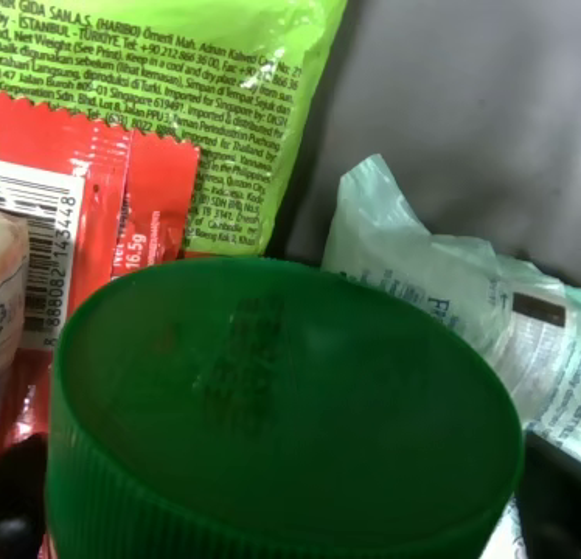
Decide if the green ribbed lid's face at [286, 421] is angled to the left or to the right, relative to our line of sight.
to the right
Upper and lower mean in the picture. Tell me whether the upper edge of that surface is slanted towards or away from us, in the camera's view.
away from us
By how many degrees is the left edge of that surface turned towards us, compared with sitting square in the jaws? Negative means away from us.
12
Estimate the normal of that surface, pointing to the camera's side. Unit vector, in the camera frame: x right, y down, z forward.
x=0.22, y=-0.84, z=-0.49
